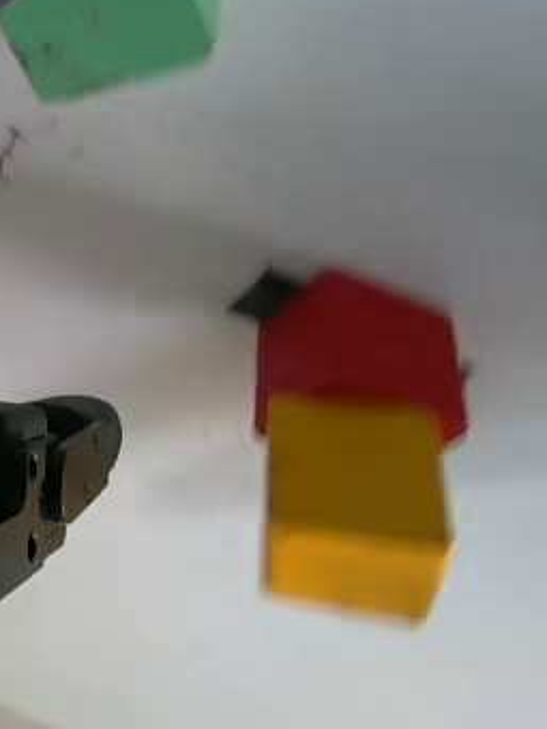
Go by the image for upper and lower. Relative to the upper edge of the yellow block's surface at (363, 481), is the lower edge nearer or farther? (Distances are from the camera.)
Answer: nearer
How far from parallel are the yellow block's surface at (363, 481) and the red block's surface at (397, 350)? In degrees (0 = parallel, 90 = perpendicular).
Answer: 27 deg
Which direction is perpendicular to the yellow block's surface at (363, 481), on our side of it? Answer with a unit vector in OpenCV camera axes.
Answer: [0.06, -0.63, -0.77]
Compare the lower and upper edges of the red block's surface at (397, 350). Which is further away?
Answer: upper
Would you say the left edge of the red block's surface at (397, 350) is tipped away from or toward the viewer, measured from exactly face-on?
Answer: toward
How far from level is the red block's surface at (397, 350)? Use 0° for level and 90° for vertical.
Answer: 89 deg
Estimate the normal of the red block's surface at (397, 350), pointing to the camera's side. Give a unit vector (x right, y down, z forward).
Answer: [0.50, -0.54, -0.67]
